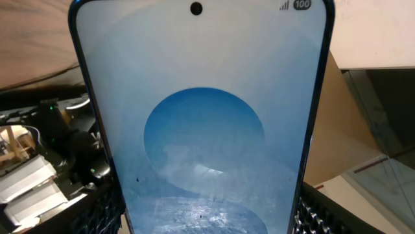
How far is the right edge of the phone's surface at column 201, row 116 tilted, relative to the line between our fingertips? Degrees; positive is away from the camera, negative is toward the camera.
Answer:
-2
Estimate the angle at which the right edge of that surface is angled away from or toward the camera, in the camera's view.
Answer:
4° toward
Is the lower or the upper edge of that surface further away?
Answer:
Lower
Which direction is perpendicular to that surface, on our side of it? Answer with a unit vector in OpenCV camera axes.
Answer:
x=-0.04, y=0.38, z=-0.92
